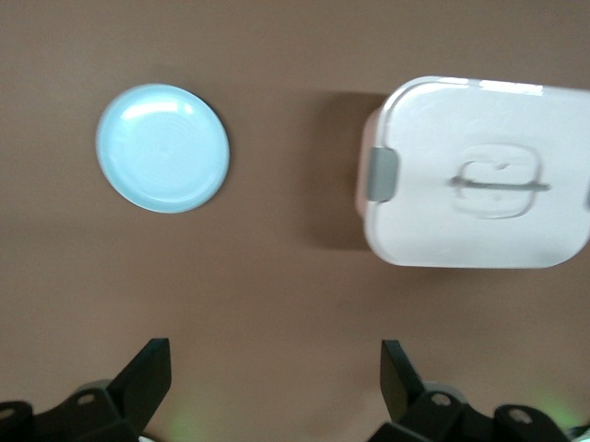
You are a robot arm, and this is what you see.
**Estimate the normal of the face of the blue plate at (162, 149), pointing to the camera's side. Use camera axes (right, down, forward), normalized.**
[0.11, 0.25, -0.96]

